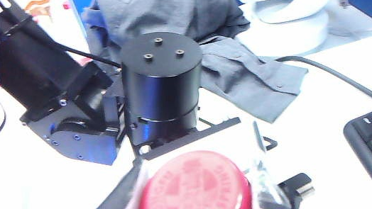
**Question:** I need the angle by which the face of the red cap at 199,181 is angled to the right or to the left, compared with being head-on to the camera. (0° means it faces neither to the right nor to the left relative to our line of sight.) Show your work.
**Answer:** Normal (right, down, forward): x=-0.09, y=-0.74, z=-0.66
Result: 5 degrees left

